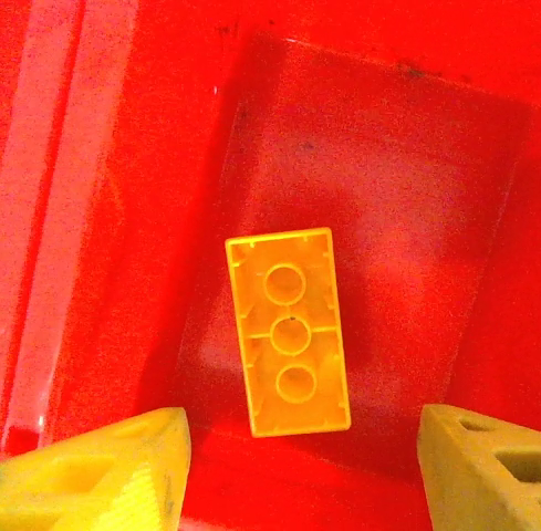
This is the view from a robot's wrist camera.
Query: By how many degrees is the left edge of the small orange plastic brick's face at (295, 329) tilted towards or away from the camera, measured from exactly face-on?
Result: away from the camera by 3°
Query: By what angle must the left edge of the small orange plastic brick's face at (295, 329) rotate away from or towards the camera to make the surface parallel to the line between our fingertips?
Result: turn it towards the camera by 3°
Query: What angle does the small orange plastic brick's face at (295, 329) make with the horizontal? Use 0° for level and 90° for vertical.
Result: 4°
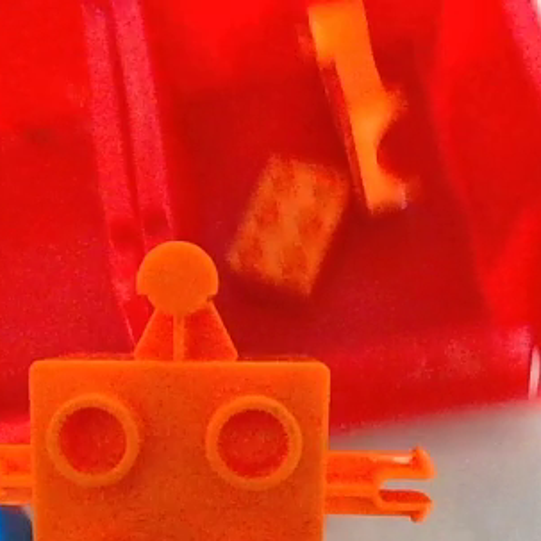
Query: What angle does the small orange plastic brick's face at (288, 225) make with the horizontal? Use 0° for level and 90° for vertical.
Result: 13°
